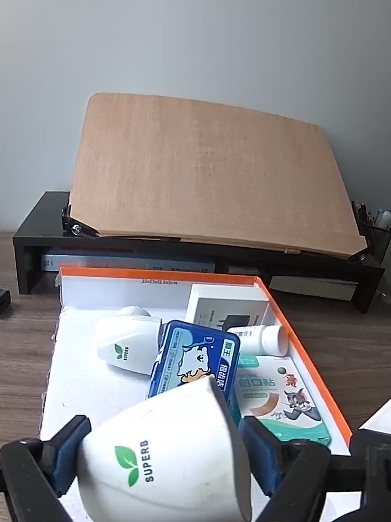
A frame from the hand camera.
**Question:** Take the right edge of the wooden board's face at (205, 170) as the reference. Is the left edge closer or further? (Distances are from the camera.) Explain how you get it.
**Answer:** Normal (right, down, forward): (0.21, -0.47, -0.85)
Result: Closer

